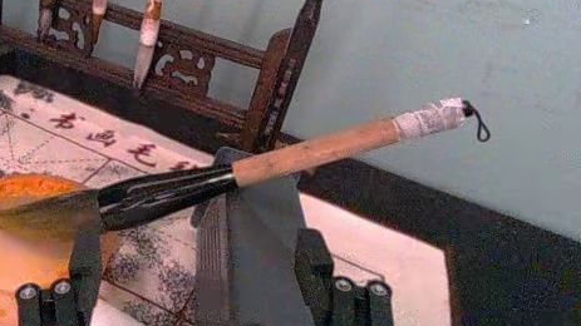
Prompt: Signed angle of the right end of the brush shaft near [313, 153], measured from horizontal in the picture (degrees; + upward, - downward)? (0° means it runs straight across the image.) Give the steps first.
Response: Ends: right [397, 129]; left [234, 176]
Result: 16

